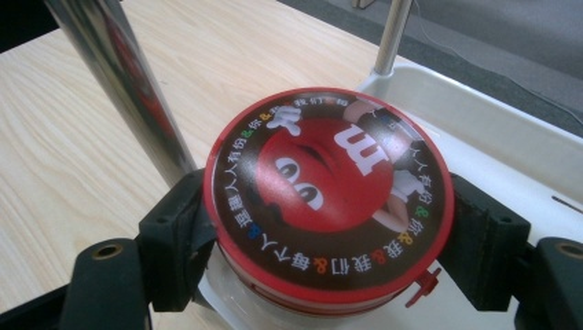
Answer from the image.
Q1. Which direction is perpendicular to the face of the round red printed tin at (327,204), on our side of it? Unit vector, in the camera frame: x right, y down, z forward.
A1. [0.03, -0.51, -0.86]

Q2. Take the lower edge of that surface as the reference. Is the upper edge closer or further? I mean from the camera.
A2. Further

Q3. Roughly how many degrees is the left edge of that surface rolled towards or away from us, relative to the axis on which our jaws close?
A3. 1 degree towards

